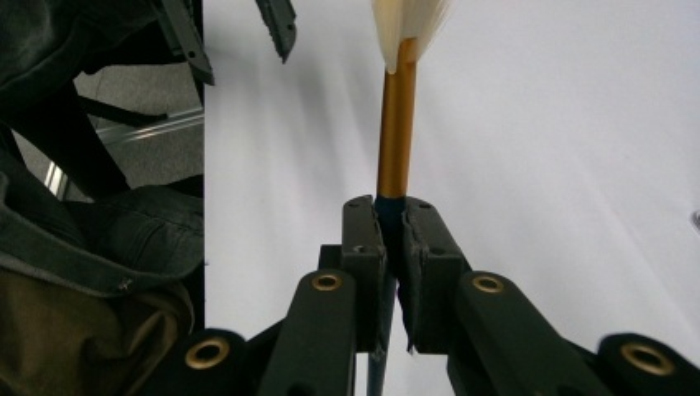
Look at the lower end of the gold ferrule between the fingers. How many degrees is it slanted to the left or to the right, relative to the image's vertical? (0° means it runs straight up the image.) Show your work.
Ends: lower (x=391, y=197); upper (x=406, y=38)
Result: 5 degrees to the left
